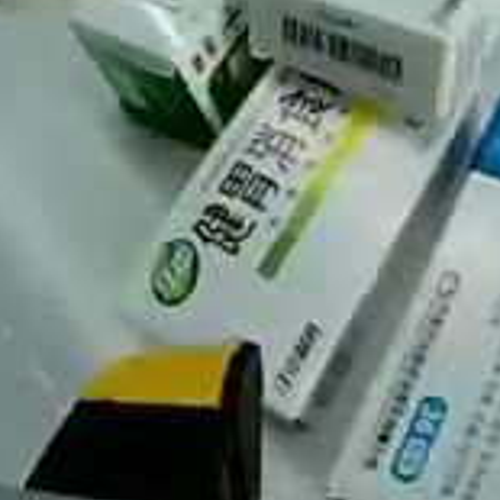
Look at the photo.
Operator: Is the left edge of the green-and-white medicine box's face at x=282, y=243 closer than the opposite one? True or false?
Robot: false
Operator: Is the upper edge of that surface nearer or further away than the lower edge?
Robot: further away
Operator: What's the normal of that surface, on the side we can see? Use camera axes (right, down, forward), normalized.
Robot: x=-0.27, y=-0.32, z=-0.91
